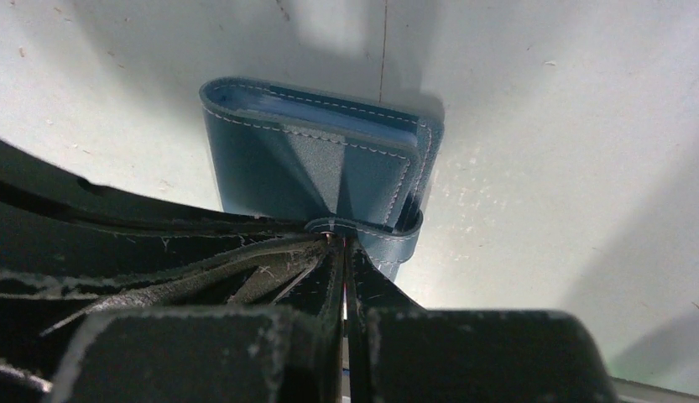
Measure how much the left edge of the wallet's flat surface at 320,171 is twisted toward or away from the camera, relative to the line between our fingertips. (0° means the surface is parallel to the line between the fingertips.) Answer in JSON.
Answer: {"direction": "away", "degrees": 11}
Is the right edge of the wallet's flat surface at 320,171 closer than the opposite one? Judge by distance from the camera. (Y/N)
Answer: Y
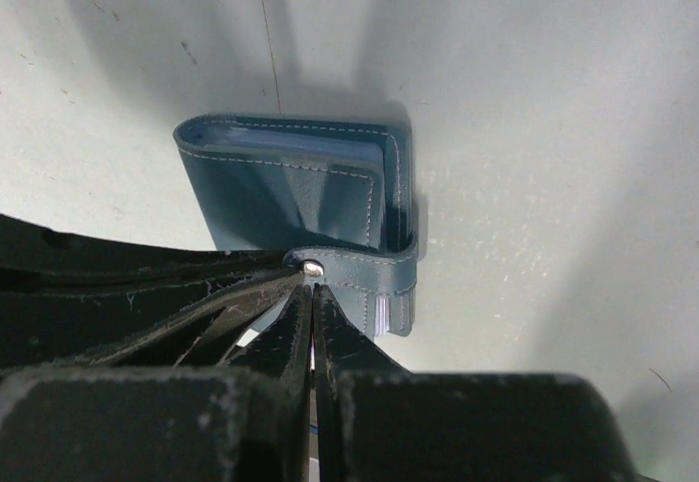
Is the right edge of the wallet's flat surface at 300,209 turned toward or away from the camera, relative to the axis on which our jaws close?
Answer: Toward.
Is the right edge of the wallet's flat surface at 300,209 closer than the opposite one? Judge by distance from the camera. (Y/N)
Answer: Y
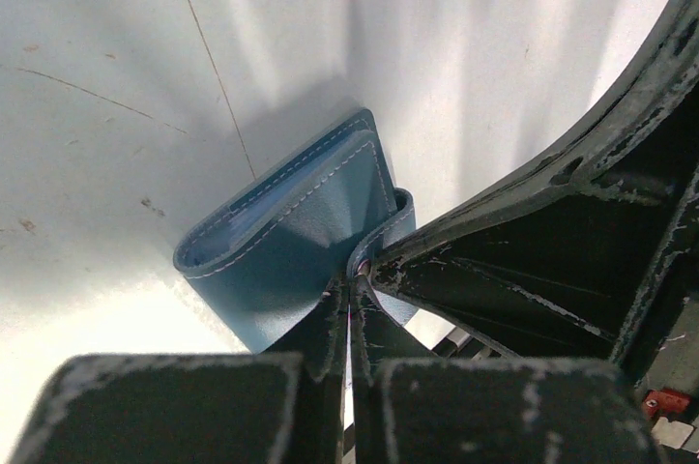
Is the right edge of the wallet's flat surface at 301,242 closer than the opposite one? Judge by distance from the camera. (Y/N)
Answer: N
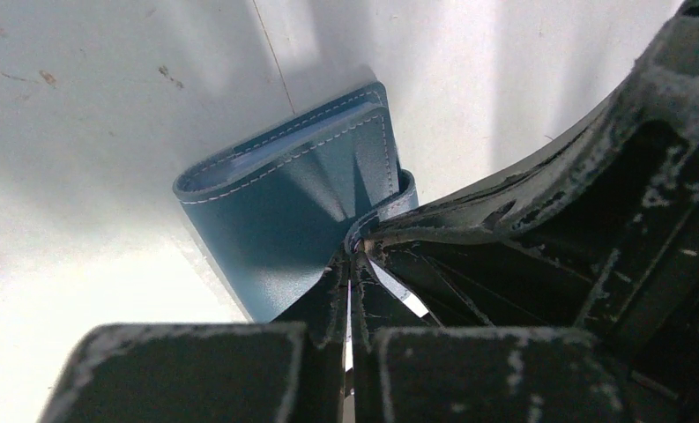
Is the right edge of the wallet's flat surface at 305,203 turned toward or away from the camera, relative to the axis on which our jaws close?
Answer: Away.
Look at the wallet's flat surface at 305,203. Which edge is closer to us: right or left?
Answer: Left.
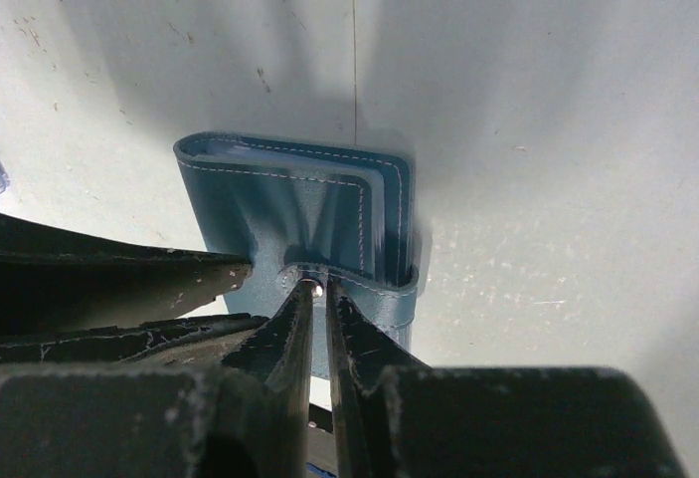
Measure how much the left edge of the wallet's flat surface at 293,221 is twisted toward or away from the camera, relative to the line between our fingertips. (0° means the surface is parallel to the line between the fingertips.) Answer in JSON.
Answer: {"direction": "away", "degrees": 24}
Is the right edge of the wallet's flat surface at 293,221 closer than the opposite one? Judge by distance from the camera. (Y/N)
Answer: Y
